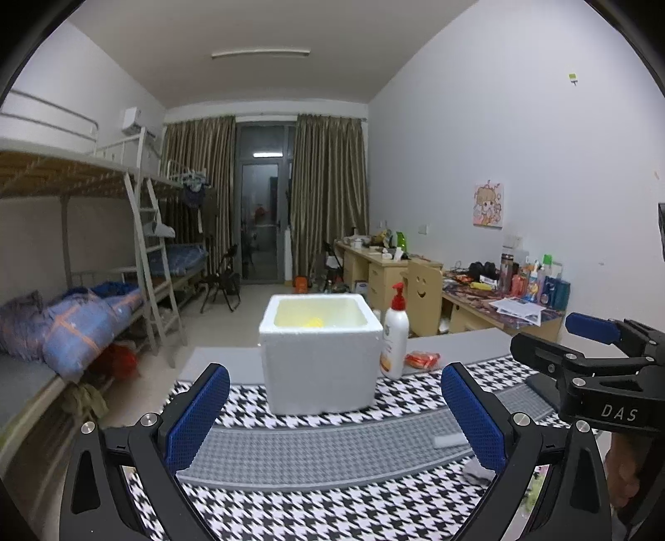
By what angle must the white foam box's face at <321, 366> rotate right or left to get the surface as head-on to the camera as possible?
Turn it 5 deg left
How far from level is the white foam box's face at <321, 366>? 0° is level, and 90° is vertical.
88 deg
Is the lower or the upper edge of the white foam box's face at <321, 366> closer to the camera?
Upper
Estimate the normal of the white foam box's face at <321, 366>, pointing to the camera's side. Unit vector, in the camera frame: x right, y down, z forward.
[0.11, 0.22, -0.97]
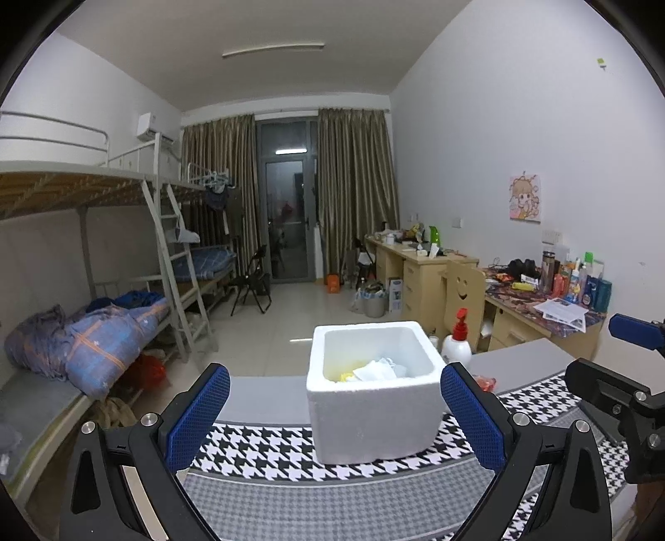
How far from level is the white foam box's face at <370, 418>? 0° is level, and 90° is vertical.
90 deg
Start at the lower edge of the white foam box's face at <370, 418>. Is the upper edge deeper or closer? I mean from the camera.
Closer
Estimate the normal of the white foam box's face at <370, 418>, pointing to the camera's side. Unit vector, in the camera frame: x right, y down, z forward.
[0.00, 0.25, -0.97]
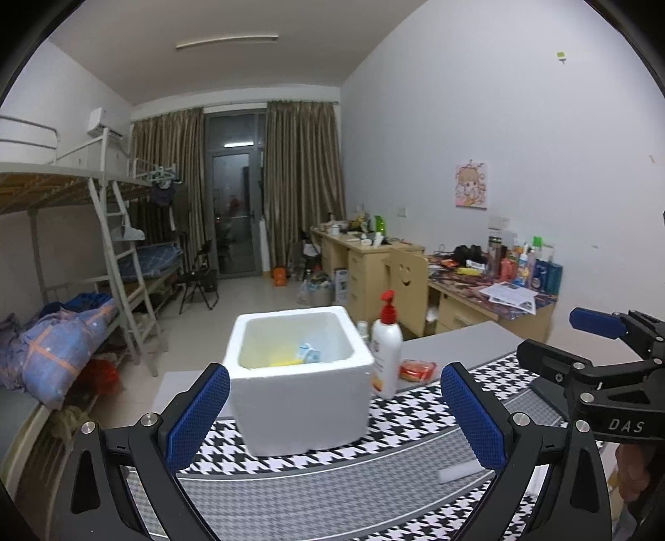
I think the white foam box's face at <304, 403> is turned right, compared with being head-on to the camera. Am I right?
Yes
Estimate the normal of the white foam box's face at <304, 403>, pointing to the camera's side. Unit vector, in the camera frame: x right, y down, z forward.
[0.20, 0.28, -0.94]
